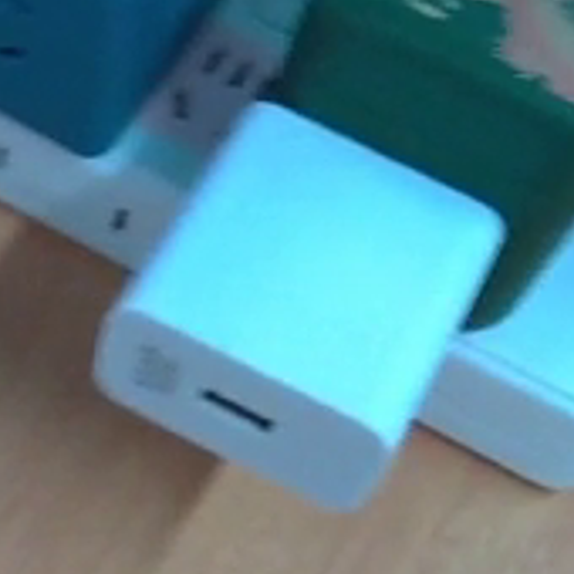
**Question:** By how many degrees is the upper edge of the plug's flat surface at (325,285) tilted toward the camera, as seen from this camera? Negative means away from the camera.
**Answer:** -36

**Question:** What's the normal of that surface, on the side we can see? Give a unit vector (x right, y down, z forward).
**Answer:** (0.24, -0.56, -0.79)

